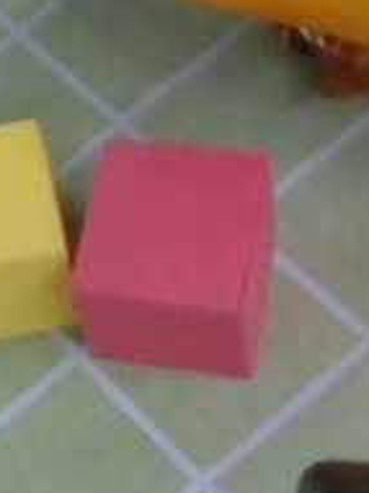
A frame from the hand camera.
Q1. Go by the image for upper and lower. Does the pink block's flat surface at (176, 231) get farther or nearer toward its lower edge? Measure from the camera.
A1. Nearer.

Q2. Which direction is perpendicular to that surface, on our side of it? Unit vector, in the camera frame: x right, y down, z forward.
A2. (-0.12, -0.46, -0.88)

